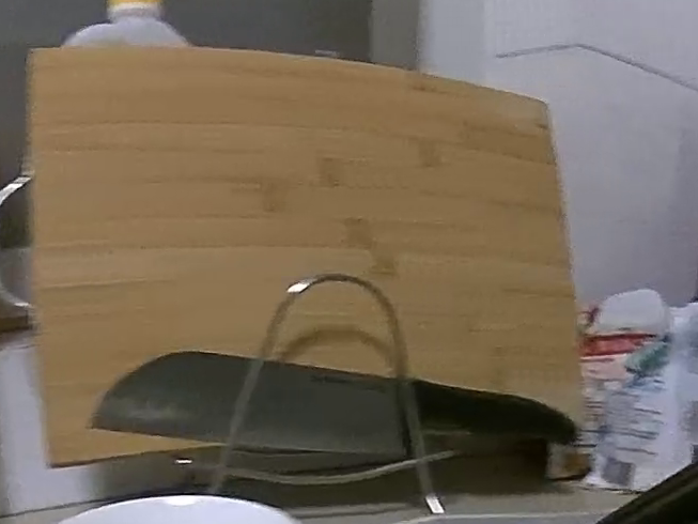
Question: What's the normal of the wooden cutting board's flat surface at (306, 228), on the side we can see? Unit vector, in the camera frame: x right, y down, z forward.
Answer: x=0.43, y=-0.27, z=-0.86

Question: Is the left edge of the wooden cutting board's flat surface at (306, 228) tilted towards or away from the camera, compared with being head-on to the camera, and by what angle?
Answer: Towards by 24°.

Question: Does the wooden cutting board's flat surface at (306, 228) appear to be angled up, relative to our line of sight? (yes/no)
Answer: Yes.

